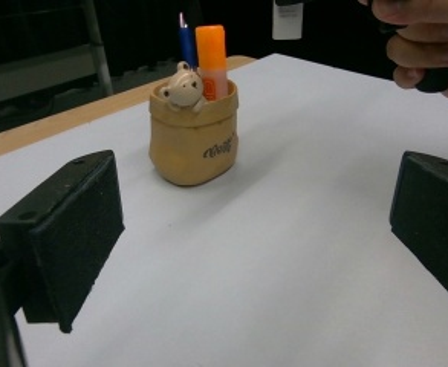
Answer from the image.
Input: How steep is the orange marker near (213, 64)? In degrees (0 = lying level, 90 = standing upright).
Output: 74 degrees
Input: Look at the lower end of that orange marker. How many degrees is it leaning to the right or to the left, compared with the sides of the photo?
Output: 5 degrees right
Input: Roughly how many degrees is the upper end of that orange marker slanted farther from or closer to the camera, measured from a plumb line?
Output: 15 degrees farther
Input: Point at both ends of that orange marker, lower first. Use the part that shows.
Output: (216, 100) and (209, 25)
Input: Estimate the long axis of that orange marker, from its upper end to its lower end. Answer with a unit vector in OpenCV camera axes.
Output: x=0.09, y=0.93, z=0.36
